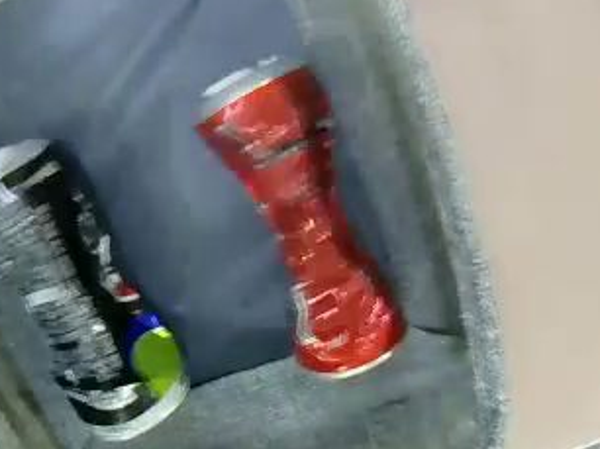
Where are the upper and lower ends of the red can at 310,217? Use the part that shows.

249,67 and 363,371

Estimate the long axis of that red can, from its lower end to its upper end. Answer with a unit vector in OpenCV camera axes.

x=-0.33, y=-0.89, z=-0.32

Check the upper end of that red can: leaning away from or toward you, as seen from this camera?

toward me

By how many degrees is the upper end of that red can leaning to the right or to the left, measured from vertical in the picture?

to the left by 21°

